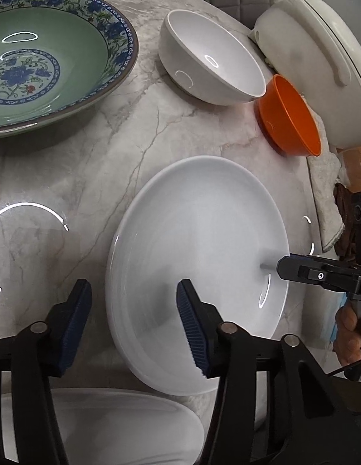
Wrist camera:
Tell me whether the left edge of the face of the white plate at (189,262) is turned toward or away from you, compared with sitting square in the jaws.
Toward
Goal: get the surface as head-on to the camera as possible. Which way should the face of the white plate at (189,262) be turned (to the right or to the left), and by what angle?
Turn it 34 degrees left
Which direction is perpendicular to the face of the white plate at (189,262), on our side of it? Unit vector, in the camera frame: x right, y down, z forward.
x=0.52, y=-0.08, z=-0.85
